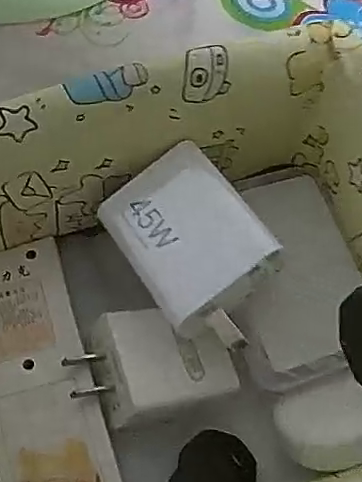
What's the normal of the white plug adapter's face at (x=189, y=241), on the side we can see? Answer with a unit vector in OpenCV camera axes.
x=-0.23, y=-0.30, z=-0.92
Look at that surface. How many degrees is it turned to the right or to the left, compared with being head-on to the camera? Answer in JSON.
{"direction": "left", "degrees": 13}
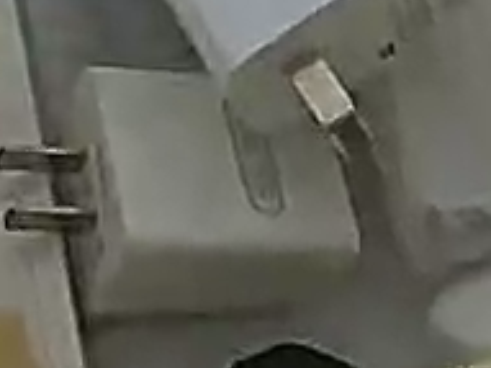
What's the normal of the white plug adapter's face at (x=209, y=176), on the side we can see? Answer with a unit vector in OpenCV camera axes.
x=0.35, y=-0.54, z=-0.77
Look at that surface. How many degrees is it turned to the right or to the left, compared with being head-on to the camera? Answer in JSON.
{"direction": "right", "degrees": 24}
